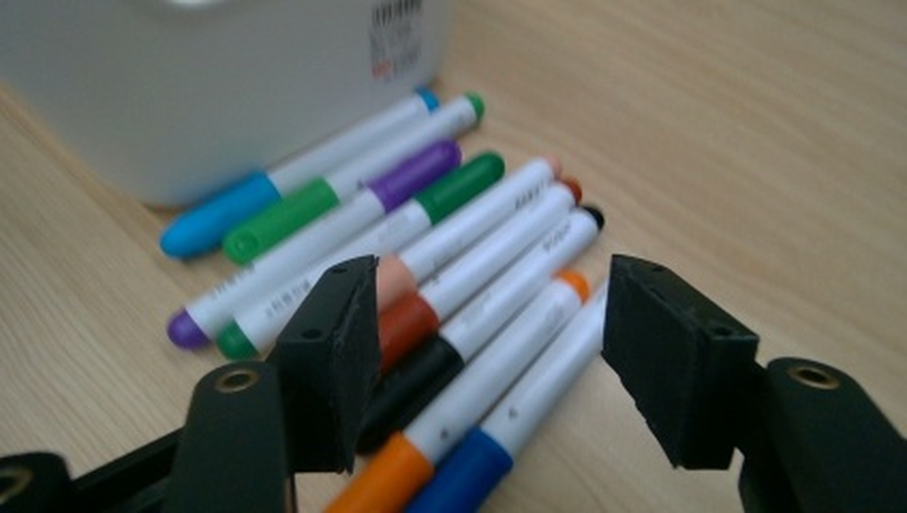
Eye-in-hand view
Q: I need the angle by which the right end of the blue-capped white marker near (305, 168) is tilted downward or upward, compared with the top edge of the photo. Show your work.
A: Ends: right (435, 95); left (161, 249)
Result: 29 deg upward
